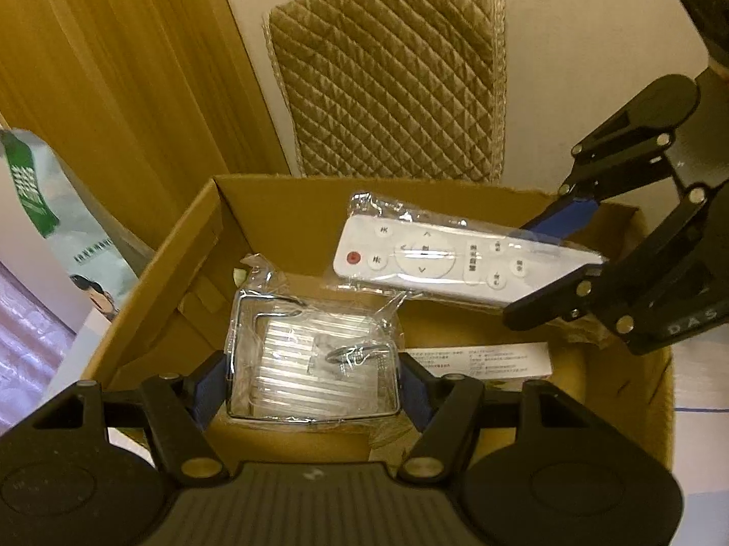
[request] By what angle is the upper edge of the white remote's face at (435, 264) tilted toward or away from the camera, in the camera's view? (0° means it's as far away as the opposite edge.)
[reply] Away from the camera by 29 deg
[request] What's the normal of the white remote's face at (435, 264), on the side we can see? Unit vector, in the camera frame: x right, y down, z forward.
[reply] x=-0.07, y=-0.47, z=-0.88
